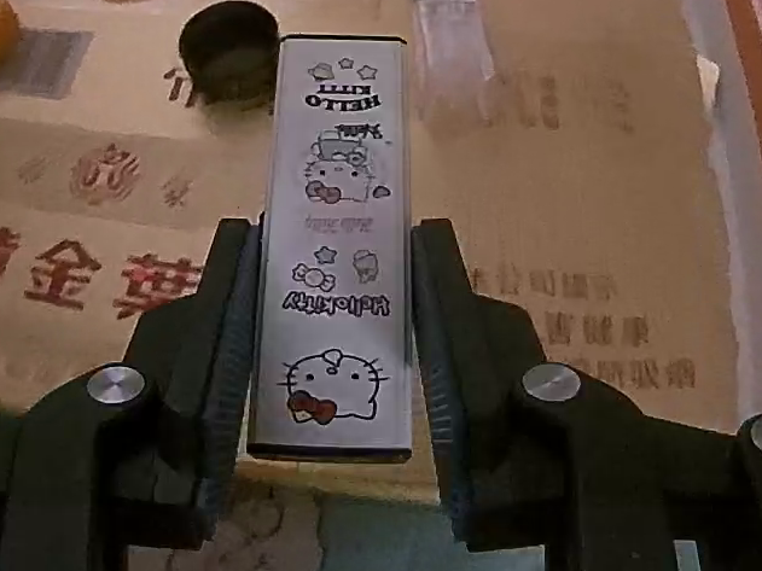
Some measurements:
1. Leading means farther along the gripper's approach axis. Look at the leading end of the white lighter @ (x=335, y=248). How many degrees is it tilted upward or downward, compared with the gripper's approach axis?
upward by 38 degrees
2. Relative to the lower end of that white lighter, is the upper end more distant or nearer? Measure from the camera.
more distant
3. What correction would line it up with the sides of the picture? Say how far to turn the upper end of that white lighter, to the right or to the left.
turn it to the left by 1 degree
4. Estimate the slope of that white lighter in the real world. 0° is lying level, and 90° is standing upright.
6 degrees
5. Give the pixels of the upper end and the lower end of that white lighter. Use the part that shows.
(x=340, y=36) and (x=330, y=459)
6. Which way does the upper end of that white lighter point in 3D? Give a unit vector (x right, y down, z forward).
[-0.01, -0.95, 0.32]
